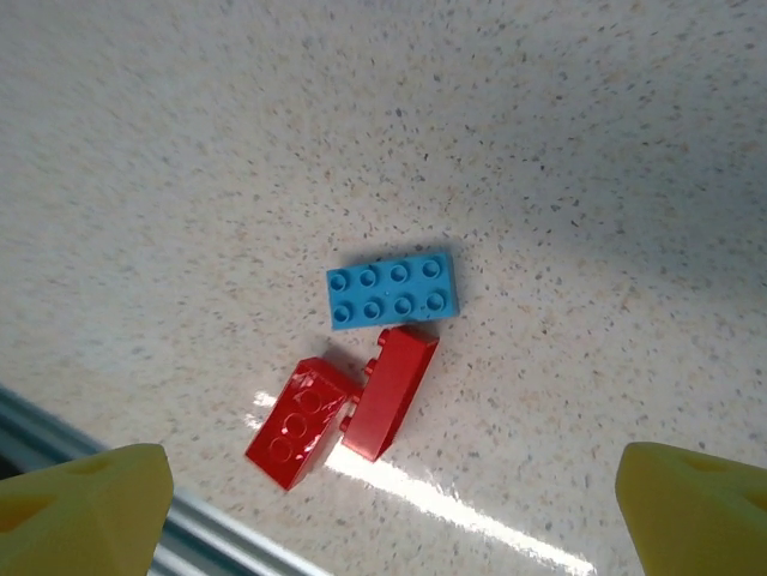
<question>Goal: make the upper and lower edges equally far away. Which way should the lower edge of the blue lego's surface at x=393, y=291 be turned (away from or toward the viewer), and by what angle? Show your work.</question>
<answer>Normal (right, down, forward): (-0.29, -0.03, -0.96)
Result: turn it 2° away from the viewer</answer>
